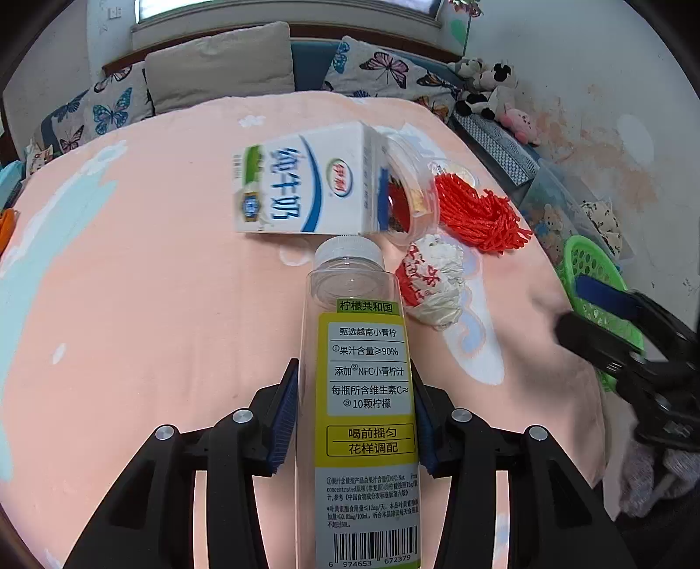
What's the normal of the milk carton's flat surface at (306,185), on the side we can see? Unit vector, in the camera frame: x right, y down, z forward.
(-0.40, 0.38, -0.83)

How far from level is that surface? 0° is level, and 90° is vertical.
65°

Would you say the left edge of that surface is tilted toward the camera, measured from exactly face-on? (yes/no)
no

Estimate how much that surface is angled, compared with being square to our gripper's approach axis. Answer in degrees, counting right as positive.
-25

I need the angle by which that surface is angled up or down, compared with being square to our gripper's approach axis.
down by 12°

